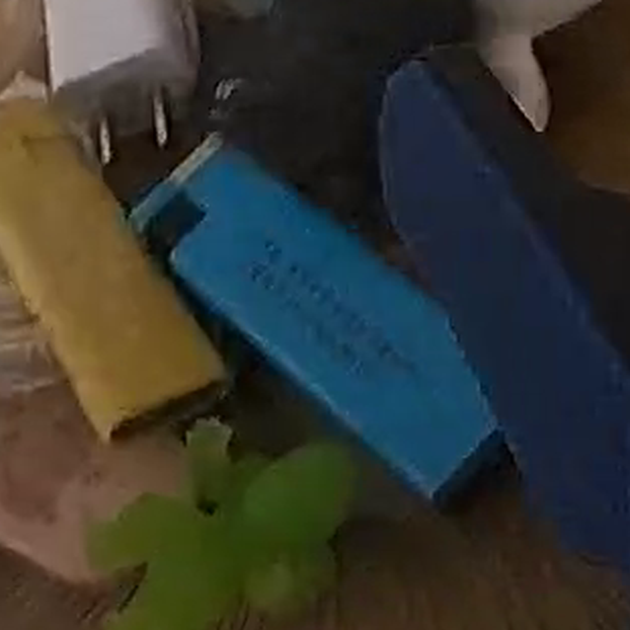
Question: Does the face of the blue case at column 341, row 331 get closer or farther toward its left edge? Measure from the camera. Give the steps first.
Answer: Normal (right, down, forward): x=-0.34, y=-0.30, z=-0.89
Result: farther

